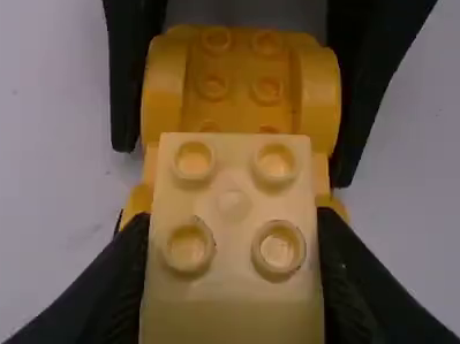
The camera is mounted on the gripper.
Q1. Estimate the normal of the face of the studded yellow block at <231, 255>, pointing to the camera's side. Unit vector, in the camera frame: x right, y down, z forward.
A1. (-0.02, -0.27, -0.96)

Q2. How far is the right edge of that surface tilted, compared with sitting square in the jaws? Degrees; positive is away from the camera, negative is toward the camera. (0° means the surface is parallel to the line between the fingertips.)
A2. 0

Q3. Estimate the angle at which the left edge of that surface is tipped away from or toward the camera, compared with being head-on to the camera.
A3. 1 degree away from the camera

